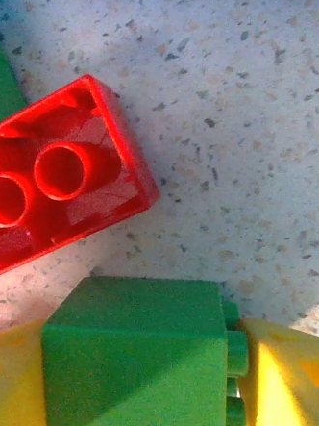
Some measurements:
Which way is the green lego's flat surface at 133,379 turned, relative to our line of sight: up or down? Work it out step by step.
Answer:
Normal (right, down, forward): [-0.08, 0.13, -0.99]
Result: down
